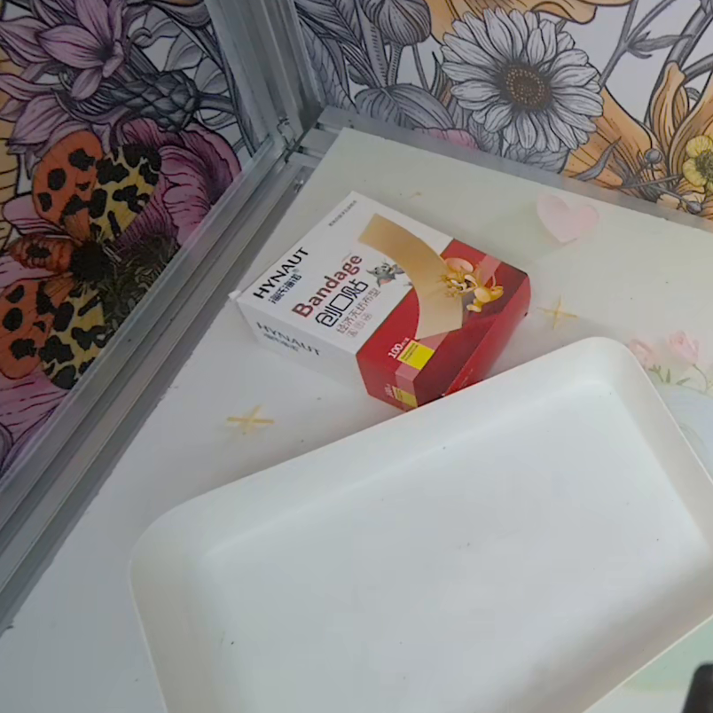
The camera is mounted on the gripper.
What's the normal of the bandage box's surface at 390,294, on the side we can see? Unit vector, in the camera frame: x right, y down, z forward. (-0.19, -0.53, -0.83)
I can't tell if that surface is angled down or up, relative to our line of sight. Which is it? up
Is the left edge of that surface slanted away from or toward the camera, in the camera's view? away
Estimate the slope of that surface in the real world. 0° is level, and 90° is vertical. 2°
